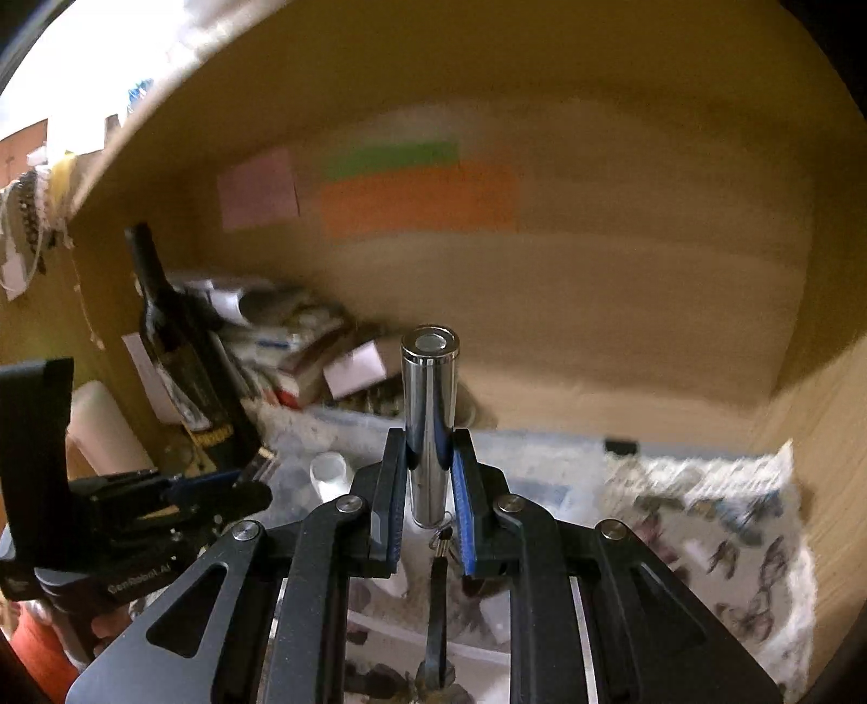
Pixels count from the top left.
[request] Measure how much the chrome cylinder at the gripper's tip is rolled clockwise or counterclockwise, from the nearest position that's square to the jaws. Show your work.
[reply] Ends: lower (x=429, y=529); upper (x=430, y=325)
Axis, upper to lower (right, down, forward): [-0.01, 0.91, 0.42]
Fingers: [-0.03, -0.23, 0.97]
Result: Counterclockwise by 1°.
